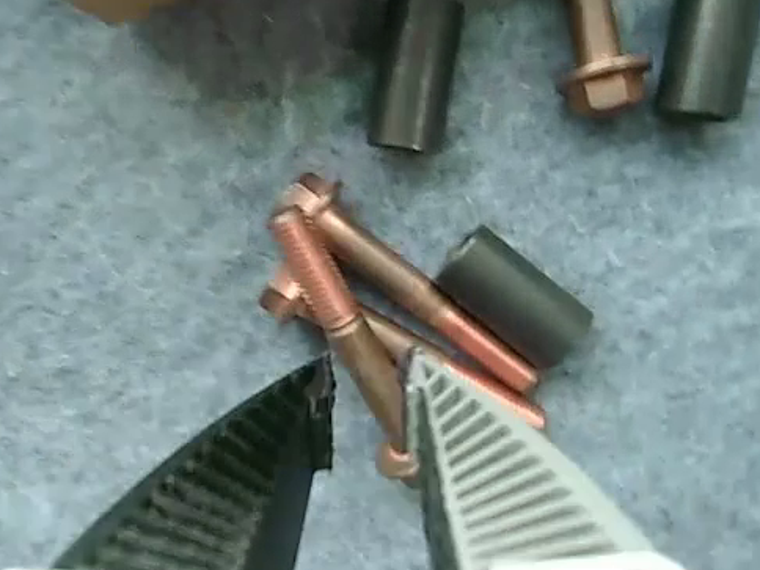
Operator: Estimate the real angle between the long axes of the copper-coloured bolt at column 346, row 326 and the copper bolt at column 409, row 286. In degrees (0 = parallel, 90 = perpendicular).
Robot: 26 deg
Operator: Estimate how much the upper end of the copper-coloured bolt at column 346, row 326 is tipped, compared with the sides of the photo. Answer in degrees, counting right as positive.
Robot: -29
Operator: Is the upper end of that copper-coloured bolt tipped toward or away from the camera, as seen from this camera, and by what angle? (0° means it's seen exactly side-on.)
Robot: 21 deg toward
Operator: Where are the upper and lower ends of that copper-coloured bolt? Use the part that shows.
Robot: column 281, row 210 and column 413, row 446
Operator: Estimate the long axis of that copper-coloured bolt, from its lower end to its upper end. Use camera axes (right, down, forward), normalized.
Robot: x=-0.44, y=-0.84, z=-0.33
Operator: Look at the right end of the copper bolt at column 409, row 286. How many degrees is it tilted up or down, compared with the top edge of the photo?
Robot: 39 deg down
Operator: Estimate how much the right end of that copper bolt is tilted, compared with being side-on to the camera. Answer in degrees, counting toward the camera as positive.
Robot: -8
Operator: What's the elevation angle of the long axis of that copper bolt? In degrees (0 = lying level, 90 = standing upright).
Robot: 6 deg
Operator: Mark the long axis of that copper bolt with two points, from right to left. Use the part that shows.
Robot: column 533, row 387 and column 289, row 189
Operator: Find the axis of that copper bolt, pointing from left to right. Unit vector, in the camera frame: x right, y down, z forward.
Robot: x=0.77, y=0.63, z=0.09
